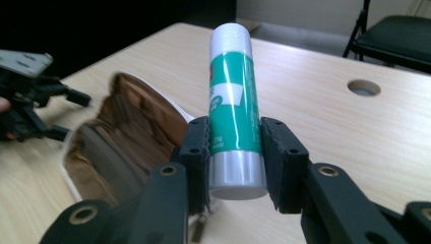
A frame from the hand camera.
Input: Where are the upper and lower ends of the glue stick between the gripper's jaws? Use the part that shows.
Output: (232, 23) and (237, 199)
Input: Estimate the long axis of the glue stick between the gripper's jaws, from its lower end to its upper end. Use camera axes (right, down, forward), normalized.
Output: (0.02, -0.85, 0.52)
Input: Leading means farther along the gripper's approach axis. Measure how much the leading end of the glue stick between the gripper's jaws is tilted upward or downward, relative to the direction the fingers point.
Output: 41 degrees upward
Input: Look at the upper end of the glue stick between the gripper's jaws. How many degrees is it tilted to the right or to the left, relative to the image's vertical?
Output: 2 degrees to the left
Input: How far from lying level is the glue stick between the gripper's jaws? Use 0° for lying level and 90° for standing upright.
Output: 15 degrees
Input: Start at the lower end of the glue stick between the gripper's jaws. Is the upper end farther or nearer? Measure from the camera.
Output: farther
